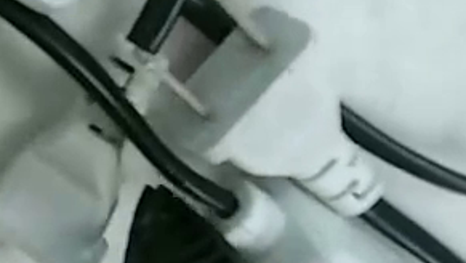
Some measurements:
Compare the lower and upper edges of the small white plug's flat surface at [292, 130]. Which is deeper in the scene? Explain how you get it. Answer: Normal (right, down, forward): [0.41, 0.52, -0.75]
Result: lower
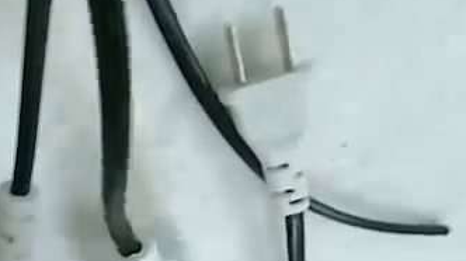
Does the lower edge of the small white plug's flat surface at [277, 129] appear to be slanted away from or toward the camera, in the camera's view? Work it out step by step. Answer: Normal (right, down, forward): [0.16, 0.26, -0.95]
Result: away
